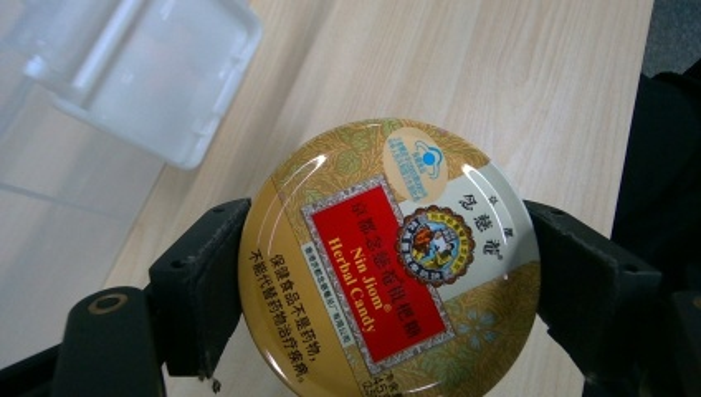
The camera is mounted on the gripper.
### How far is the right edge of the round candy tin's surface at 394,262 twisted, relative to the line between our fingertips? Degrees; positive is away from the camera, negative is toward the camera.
0

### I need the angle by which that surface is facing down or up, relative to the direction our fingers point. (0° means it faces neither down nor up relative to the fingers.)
23 degrees up.

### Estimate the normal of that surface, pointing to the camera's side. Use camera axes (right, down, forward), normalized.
x=0.01, y=-0.10, z=-0.99

